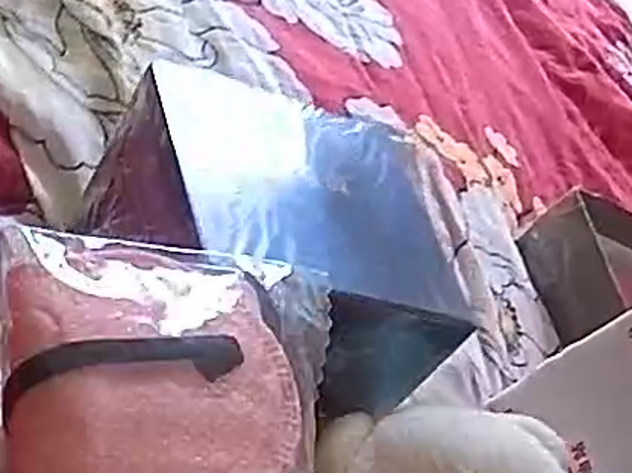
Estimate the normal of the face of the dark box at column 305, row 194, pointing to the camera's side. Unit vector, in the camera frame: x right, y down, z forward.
x=0.51, y=-0.66, z=-0.55
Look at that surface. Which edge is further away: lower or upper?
Upper.
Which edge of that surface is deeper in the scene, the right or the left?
Right.
